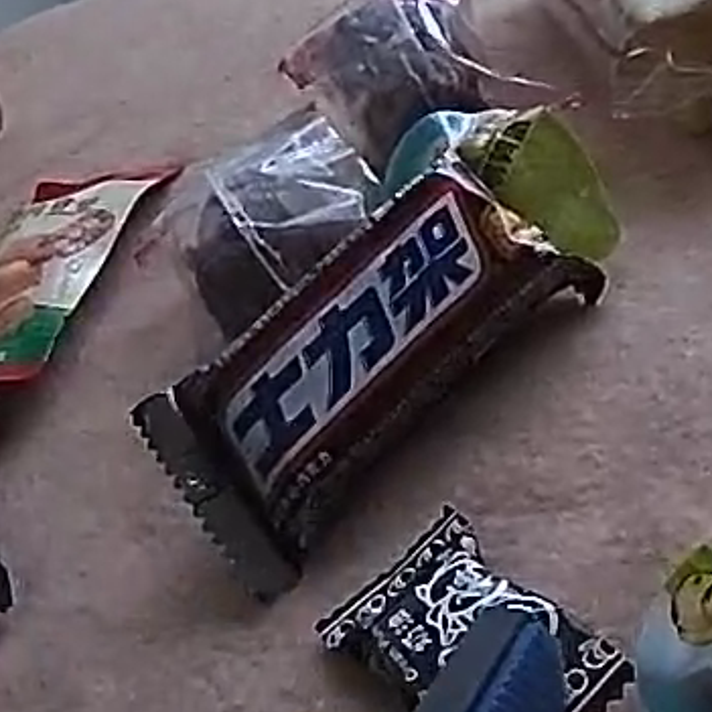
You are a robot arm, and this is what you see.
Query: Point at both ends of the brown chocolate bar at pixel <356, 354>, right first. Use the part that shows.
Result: <531, 190> and <188, 523>
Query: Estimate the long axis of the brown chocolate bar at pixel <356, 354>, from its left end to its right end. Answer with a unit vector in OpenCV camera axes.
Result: [0.73, -0.68, -0.01]
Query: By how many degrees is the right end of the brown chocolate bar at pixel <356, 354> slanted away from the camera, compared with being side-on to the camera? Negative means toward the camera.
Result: -1
